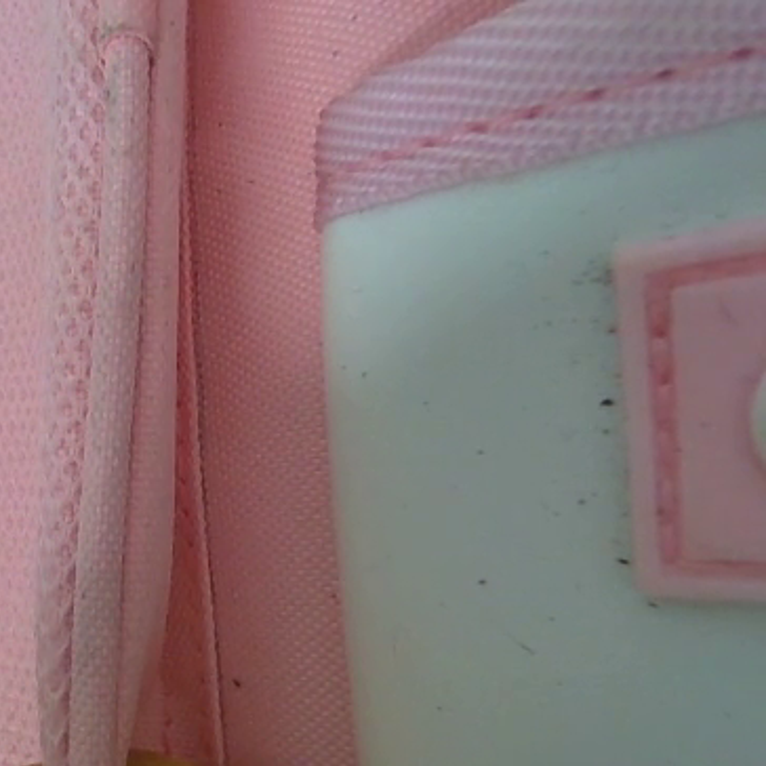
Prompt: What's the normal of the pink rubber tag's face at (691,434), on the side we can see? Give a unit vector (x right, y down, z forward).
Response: x=-0.44, y=-0.09, z=-0.89

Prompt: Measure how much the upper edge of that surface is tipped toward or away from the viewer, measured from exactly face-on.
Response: 3° away

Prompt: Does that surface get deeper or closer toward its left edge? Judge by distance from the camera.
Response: deeper

